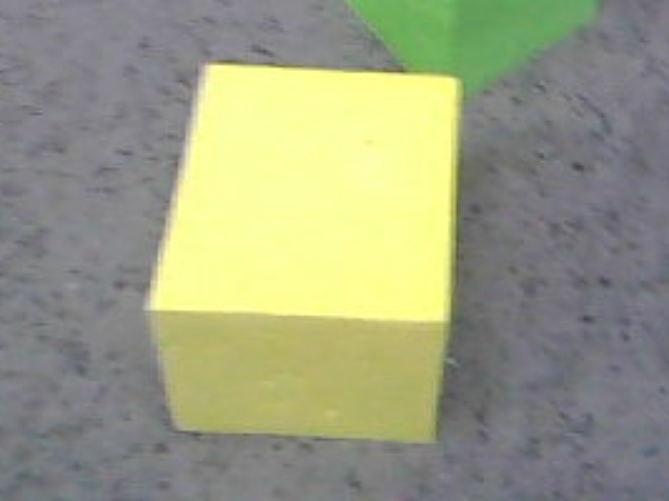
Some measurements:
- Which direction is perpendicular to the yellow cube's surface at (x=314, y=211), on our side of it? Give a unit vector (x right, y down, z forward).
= (-0.02, -0.49, -0.87)
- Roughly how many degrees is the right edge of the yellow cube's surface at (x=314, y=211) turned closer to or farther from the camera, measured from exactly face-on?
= 2 deg closer to the camera
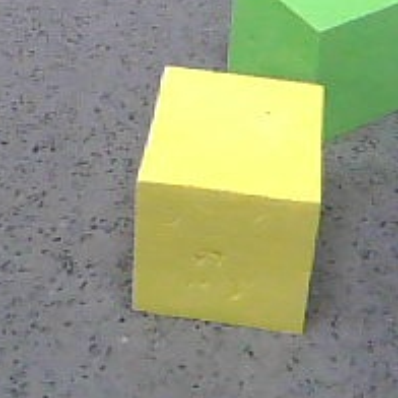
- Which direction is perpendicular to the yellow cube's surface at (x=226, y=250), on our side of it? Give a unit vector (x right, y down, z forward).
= (-0.13, 0.70, -0.70)
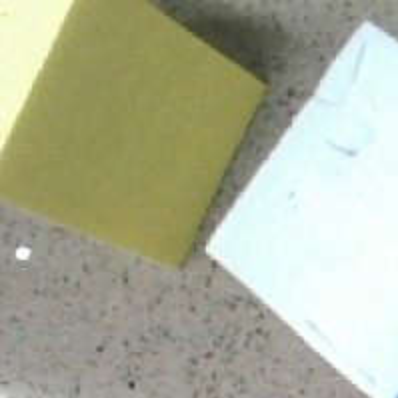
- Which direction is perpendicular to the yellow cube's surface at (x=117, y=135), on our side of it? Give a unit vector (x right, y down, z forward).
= (0.61, 0.31, -0.73)
